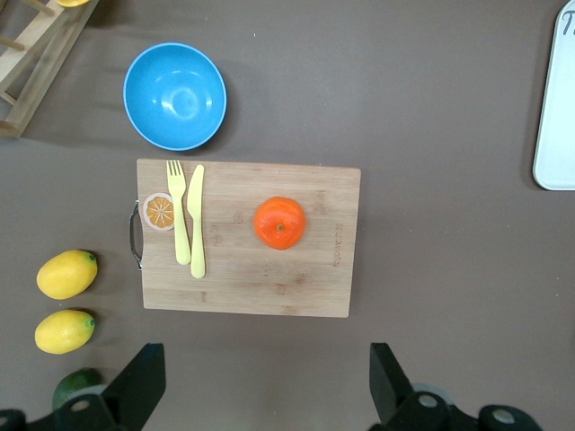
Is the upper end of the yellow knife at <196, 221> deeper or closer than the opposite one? Closer.
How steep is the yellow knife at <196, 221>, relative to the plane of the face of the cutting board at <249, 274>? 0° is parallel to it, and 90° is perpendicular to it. 1 deg.
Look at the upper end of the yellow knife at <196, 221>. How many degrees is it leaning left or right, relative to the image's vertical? 2 deg left.
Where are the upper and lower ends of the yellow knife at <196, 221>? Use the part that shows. <194, 164> and <198, 278>
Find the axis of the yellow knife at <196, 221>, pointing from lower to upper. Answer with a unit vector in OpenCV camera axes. [0.01, -0.99, -0.17]
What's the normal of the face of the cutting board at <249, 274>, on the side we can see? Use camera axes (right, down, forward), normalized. [0.00, 0.18, -0.98]
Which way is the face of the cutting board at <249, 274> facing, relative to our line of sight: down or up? Down.
